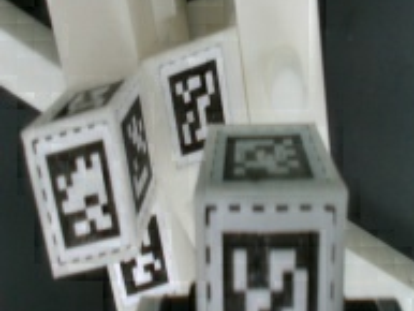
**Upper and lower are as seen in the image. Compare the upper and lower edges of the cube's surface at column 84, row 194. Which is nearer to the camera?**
upper

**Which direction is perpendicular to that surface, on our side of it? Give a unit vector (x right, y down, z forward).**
x=-0.07, y=0.33, z=-0.94

